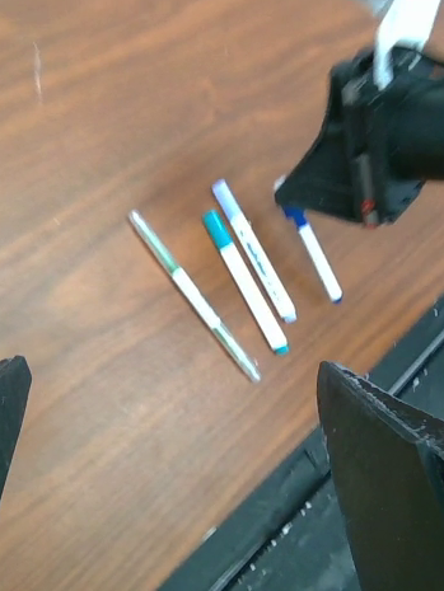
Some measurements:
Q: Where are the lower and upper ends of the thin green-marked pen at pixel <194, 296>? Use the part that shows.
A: <258, 380> and <130, 212>
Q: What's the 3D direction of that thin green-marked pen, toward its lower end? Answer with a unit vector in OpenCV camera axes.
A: x=0.60, y=0.79, z=0.11
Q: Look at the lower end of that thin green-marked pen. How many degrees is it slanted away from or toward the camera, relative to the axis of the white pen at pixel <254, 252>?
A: 3° away from the camera.
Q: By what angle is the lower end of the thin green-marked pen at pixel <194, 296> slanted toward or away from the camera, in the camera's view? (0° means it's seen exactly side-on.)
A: 5° away from the camera.
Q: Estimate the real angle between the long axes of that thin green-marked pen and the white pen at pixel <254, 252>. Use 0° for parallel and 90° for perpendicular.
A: 9°.
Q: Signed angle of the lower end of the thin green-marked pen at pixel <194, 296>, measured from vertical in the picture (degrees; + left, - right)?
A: -37
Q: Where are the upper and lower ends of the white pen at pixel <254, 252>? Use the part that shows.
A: <216, 182> and <292, 322>
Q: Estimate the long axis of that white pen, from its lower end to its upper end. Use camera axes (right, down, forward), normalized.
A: x=-0.48, y=-0.88, z=-0.05
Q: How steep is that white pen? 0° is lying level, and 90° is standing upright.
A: 0°.
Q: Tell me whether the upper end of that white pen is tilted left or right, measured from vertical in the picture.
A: Left.
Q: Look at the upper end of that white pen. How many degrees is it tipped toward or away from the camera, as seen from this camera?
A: 0°.
